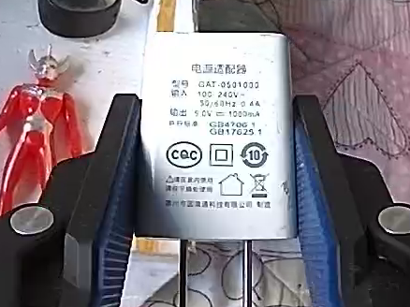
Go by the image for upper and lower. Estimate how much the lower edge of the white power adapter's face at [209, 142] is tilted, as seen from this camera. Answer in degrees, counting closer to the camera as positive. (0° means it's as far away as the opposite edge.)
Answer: 7
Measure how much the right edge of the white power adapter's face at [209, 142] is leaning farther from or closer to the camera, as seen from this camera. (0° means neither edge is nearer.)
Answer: 0 deg.
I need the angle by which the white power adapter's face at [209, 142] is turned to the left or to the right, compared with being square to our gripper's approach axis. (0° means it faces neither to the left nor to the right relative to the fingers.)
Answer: 1 deg left.
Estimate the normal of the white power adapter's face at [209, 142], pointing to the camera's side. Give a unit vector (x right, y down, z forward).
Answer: (-0.01, -0.11, -0.99)
